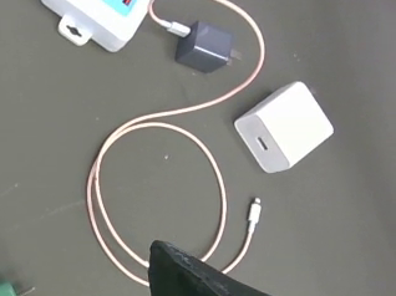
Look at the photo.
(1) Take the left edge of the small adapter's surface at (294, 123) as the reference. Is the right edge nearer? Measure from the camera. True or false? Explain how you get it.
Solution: Normal (right, down, forward): (0.53, -0.21, -0.82)
Result: False
